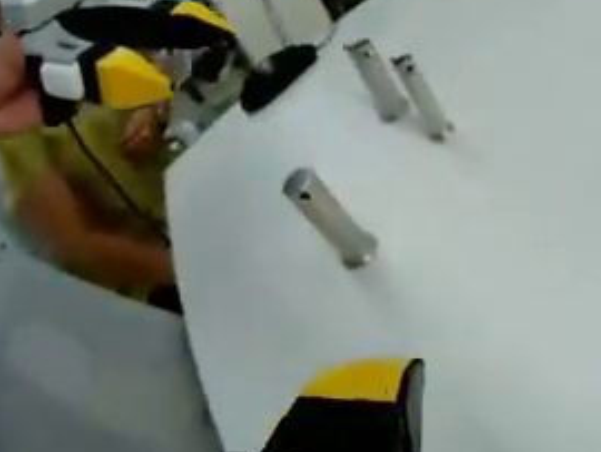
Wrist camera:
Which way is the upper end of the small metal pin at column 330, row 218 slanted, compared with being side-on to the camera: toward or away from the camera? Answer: Toward
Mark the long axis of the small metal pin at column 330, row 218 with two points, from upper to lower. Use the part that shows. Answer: column 292, row 174 and column 369, row 260
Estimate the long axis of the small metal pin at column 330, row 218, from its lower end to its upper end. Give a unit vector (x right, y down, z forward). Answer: [-0.61, -0.61, -0.50]
